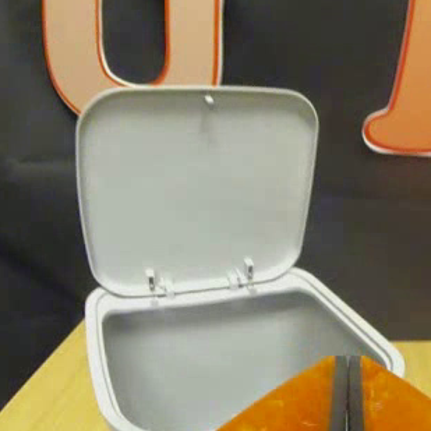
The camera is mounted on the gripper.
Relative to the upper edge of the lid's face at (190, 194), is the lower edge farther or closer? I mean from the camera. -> farther
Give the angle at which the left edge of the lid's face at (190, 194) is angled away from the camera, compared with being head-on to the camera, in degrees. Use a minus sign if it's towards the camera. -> -13
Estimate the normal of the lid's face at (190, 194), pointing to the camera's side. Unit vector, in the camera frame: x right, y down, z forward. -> [0.26, 0.44, -0.86]
